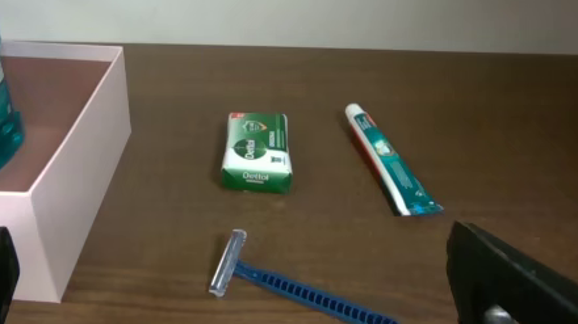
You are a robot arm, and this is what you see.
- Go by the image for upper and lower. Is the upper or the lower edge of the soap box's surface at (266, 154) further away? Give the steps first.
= Normal (right, down, forward): (0.11, -0.76, -0.64)
Result: Upper.
